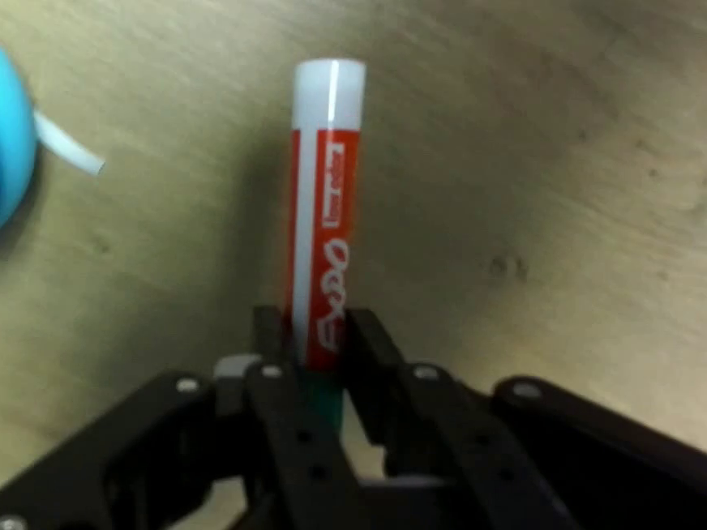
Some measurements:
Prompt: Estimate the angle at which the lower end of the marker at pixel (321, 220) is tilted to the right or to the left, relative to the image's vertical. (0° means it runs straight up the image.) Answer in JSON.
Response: {"direction": "left", "degrees": 4}

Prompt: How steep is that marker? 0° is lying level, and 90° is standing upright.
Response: 14 deg

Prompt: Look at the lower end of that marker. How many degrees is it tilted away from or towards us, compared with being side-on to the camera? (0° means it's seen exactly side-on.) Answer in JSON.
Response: {"direction": "away", "degrees": 3}

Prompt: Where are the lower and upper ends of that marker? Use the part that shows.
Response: (311, 370) and (331, 59)

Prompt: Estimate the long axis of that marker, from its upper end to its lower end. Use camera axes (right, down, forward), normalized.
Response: x=-0.07, y=0.99, z=0.11

